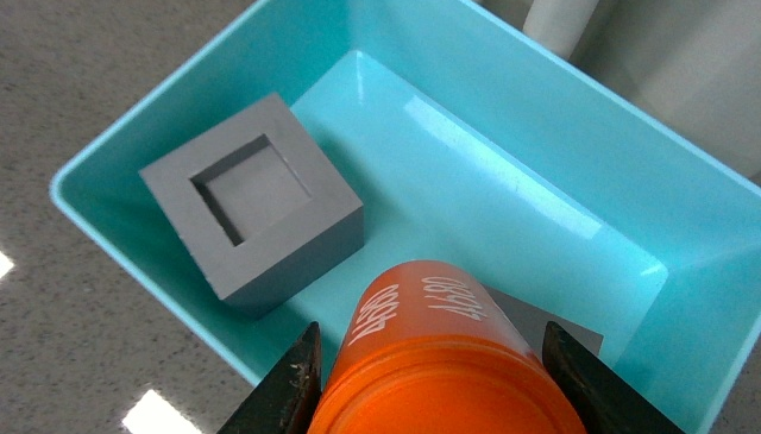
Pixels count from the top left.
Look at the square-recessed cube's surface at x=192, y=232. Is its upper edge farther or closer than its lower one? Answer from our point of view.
farther
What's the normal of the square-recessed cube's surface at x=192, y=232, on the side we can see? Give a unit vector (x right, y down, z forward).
[0.04, -0.35, -0.94]
